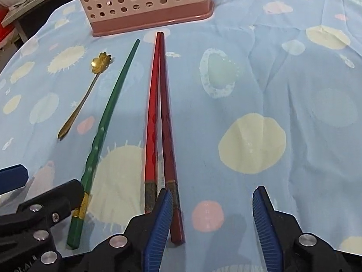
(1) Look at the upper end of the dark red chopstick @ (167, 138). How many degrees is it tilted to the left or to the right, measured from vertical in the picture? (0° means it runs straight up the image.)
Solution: Left by 5°
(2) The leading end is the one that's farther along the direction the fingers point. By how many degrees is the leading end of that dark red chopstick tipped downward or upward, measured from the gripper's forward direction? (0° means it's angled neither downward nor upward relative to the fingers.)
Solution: Up by 37°
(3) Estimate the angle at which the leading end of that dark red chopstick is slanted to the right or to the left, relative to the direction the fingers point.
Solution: Left by 13°
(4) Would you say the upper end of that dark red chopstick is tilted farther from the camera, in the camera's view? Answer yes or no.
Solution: Yes
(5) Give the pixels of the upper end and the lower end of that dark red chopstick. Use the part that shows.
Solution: (161, 32) and (180, 244)
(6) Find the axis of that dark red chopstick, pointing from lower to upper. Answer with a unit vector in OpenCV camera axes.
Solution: x=-0.10, y=-0.77, z=0.63
